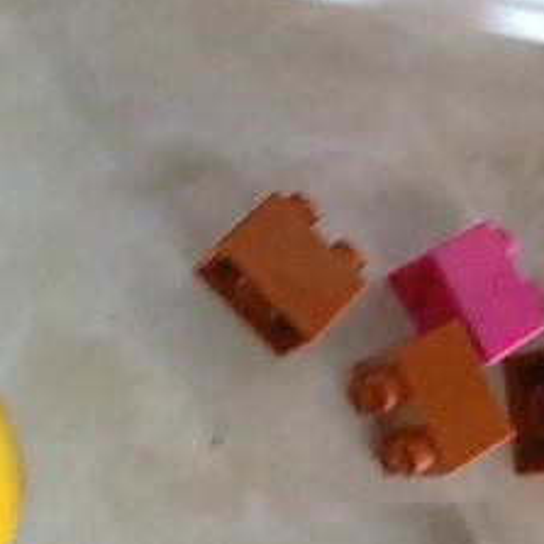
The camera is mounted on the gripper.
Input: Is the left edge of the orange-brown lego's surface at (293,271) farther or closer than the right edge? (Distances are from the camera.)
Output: closer
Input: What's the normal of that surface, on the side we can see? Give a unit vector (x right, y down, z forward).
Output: (0.21, -0.19, -0.96)
